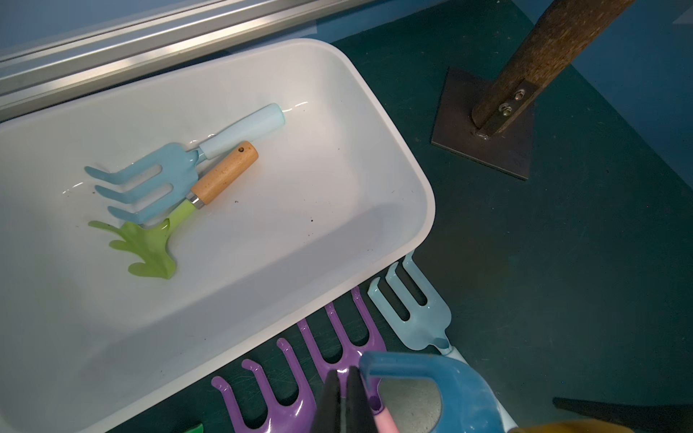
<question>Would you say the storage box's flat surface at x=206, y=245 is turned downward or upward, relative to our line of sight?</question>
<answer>up</answer>
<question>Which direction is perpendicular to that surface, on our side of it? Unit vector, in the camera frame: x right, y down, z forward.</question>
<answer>(0.16, -0.30, -0.94)</answer>
